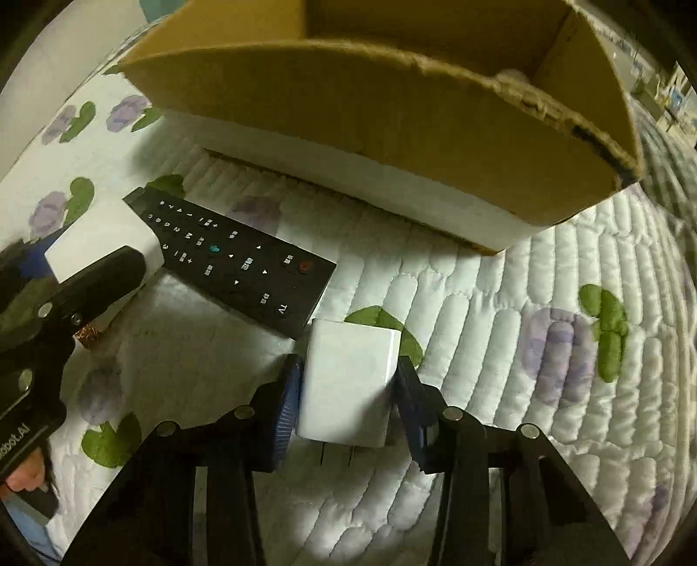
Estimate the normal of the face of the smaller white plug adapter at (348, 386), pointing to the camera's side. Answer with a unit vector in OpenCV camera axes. [0.00, -0.25, -0.97]
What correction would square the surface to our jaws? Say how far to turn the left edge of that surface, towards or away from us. 0°.
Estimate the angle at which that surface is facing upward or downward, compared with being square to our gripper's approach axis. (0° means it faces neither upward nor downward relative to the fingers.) Up by 27°.
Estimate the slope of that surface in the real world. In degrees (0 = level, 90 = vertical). 6°.
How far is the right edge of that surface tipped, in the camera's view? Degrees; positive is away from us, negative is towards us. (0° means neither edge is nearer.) 0
